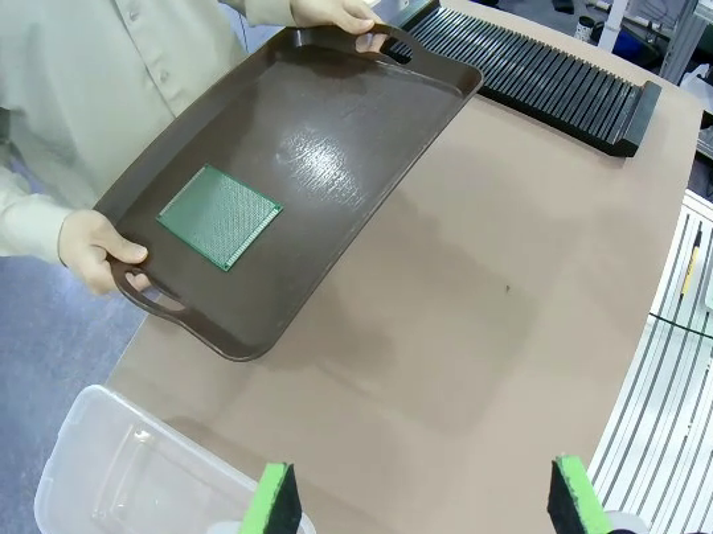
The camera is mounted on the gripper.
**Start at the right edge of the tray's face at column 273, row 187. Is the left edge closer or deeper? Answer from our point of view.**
Deeper.

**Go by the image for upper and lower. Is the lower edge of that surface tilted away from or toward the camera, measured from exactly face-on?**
Toward.

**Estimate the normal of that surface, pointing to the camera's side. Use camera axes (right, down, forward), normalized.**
(-0.15, -0.45, -0.88)

